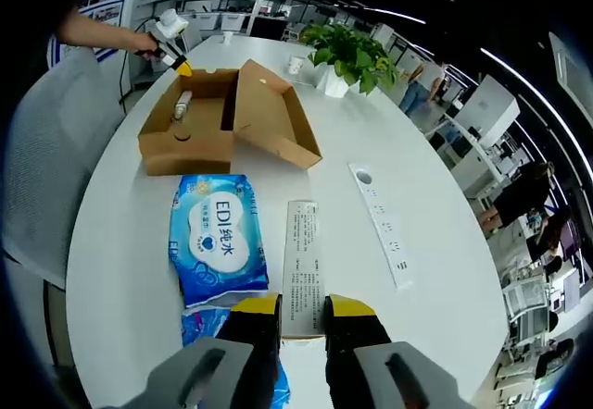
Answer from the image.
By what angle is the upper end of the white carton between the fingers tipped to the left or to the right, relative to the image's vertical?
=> Left by 1 deg
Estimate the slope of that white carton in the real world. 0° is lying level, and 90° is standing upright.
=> 11 deg
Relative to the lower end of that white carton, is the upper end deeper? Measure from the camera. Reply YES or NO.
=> YES
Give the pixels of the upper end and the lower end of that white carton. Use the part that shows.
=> <301, 201> and <304, 338>
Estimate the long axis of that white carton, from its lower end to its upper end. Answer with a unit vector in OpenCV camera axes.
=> (0.00, -0.69, 0.72)
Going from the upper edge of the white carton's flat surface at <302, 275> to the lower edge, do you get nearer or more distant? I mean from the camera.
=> Nearer
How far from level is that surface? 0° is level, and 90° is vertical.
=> 19 deg
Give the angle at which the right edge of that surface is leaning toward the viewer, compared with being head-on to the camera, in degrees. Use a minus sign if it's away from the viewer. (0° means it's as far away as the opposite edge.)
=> -3
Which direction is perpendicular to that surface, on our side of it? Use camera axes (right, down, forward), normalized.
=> (0.03, -0.72, -0.69)
